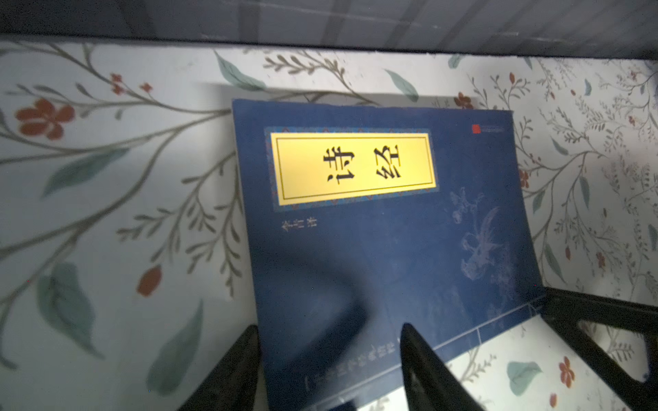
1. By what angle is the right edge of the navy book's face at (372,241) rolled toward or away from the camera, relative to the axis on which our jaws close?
21 degrees away from the camera
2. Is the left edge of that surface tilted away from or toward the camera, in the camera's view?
toward the camera
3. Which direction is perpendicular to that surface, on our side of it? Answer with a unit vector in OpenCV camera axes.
x=0.36, y=-0.15, z=-0.92
